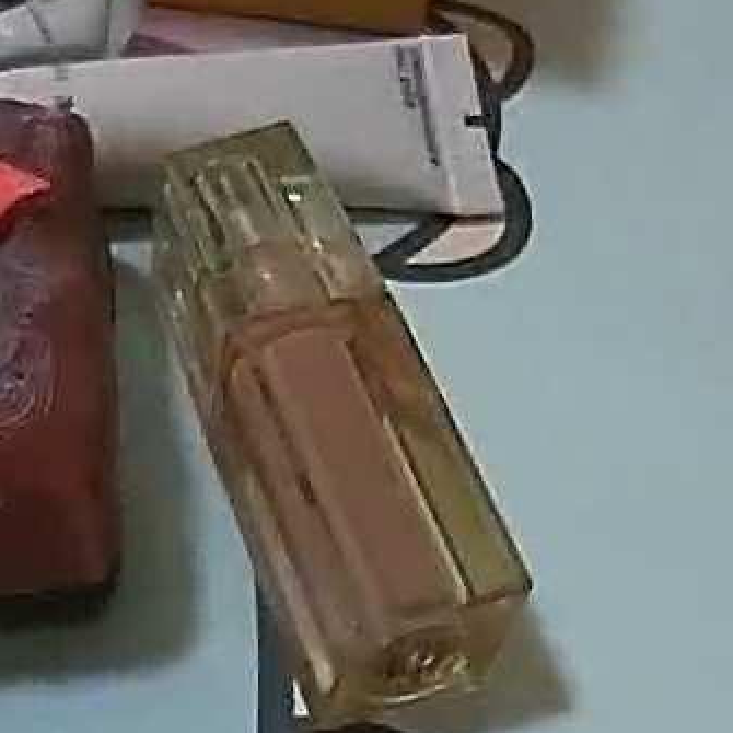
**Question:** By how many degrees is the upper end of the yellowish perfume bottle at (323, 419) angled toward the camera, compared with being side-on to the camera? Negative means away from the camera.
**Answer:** -37

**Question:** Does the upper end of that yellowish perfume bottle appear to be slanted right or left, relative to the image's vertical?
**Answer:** left

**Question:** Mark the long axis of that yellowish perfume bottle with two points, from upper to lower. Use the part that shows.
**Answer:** (204, 143) and (438, 697)

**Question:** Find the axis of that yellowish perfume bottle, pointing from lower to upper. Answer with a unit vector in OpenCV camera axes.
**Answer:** (-0.34, -0.73, 0.59)

